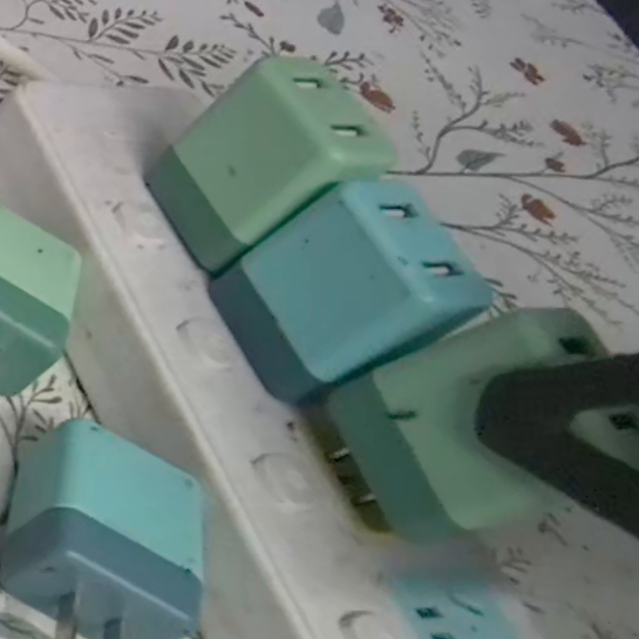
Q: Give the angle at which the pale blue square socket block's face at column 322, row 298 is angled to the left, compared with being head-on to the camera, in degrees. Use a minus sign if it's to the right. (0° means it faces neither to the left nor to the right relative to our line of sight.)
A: 35
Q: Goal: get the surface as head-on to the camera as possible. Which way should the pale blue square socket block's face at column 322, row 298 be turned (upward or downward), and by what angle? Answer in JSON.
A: {"turn": "none", "degrees": 0}
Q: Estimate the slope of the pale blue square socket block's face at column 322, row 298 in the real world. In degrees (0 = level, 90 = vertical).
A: 89°
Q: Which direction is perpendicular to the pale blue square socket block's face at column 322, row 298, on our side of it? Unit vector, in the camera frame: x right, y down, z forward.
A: (-0.58, 0.02, -0.82)
